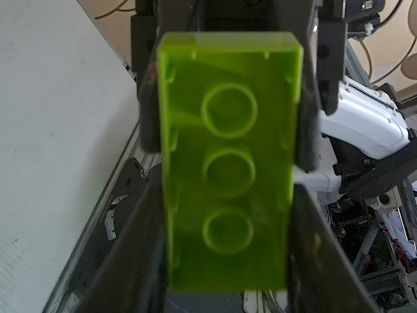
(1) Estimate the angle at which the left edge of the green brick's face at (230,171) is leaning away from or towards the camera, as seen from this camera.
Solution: 0°
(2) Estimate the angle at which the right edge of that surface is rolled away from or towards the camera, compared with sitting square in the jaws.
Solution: 0°
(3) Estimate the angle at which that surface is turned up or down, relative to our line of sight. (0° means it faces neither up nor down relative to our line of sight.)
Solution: 32° down
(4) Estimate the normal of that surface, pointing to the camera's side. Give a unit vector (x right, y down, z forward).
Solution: x=-0.06, y=0.50, z=-0.86
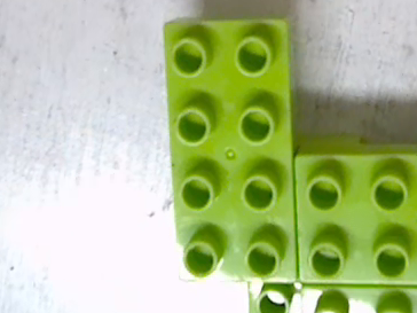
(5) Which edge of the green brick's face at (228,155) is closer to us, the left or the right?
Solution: the right edge
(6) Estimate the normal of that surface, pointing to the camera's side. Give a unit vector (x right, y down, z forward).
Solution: x=-0.26, y=0.26, z=-0.93
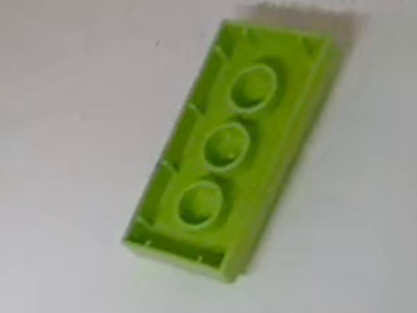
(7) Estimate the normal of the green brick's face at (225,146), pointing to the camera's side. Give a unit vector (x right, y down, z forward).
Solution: x=-0.38, y=-0.43, z=-0.82
